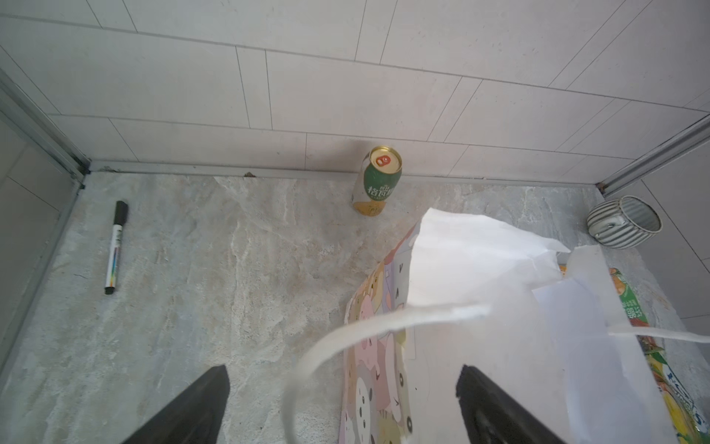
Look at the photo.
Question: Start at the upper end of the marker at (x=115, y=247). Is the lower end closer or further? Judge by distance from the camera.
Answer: Closer

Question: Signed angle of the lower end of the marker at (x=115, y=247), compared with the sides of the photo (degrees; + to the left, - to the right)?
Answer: 9

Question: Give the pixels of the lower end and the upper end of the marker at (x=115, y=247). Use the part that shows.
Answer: (x=108, y=294) and (x=122, y=201)

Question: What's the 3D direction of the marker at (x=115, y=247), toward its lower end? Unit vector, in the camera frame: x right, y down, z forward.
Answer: x=0.24, y=0.86, z=-0.44

